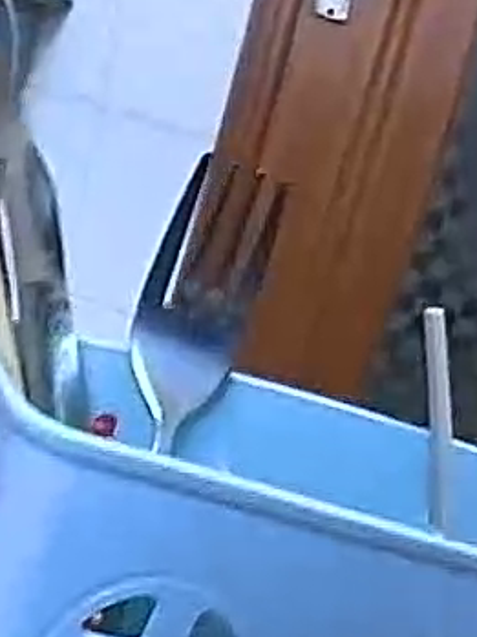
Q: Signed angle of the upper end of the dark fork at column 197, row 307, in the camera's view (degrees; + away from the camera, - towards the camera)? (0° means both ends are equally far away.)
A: -12
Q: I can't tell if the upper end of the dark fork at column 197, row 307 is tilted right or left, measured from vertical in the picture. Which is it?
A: right
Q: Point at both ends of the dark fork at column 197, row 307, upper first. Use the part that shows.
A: column 238, row 163 and column 152, row 450
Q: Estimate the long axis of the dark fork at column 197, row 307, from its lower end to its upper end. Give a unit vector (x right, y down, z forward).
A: [0.32, -0.93, -0.20]
